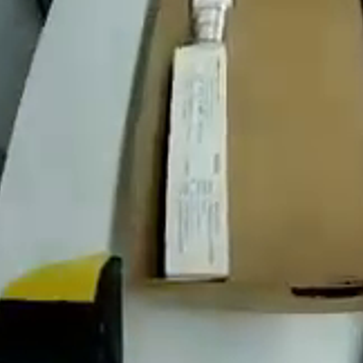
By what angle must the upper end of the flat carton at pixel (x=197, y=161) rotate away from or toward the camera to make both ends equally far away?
turn it toward the camera by 23°
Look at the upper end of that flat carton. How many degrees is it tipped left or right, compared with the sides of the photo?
right by 2°
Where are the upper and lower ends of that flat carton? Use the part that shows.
(x=202, y=42) and (x=196, y=279)
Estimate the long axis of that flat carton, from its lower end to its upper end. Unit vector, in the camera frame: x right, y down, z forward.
[0.05, -0.94, 0.33]
